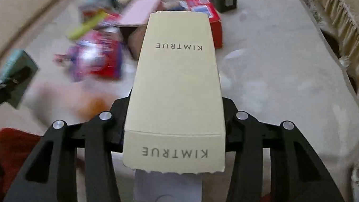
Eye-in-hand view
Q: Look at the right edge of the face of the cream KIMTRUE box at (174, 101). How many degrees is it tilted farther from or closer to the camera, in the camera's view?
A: 2° closer.
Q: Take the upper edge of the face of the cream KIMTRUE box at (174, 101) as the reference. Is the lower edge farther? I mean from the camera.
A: No.
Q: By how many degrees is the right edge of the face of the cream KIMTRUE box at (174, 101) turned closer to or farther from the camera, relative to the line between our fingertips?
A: 2° closer.
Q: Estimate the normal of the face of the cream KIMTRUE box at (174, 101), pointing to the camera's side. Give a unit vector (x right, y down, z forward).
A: [0.00, -0.42, -0.91]
